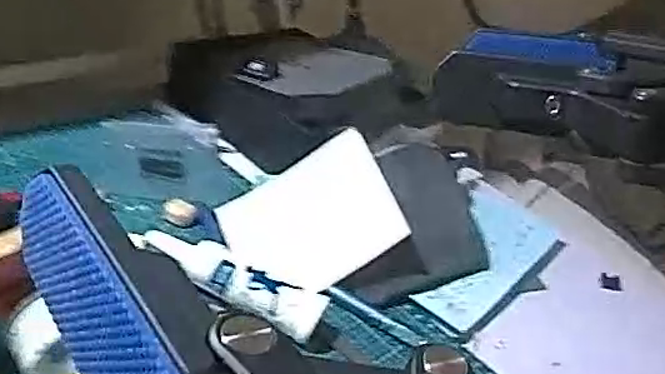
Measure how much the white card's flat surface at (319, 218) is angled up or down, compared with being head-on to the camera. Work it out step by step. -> Normal (right, down, forward): x=-0.22, y=-0.42, z=-0.88
Result: up by 24 degrees
